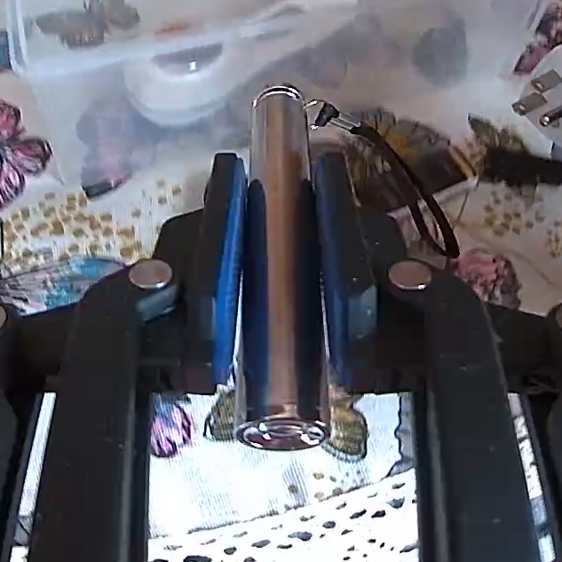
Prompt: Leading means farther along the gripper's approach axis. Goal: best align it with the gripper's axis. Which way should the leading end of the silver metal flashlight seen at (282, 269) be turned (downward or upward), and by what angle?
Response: turn it down by 18°

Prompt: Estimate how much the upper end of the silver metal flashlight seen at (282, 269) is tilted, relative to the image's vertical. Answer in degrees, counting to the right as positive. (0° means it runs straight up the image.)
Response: -1

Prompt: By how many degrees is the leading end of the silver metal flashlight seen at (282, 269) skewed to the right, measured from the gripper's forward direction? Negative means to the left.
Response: 0

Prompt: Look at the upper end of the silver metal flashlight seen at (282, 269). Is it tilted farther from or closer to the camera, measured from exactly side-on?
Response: farther

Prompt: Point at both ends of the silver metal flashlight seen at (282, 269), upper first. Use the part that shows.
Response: (279, 85) and (285, 450)

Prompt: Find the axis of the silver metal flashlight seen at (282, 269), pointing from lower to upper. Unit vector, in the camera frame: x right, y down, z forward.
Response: x=-0.01, y=-0.86, z=0.51

